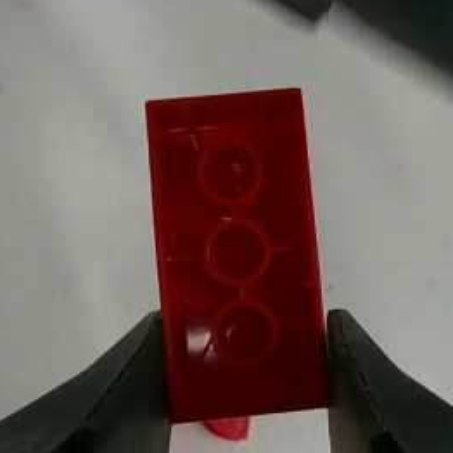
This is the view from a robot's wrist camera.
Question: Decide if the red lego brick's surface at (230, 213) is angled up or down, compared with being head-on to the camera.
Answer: Up

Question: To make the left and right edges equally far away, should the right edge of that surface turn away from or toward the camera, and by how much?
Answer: Turn it 4 degrees away from the camera

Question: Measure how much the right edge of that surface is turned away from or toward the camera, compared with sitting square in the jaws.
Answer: 0 degrees

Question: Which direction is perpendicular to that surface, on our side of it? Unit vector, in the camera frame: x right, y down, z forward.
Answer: (-0.08, -0.20, -0.98)

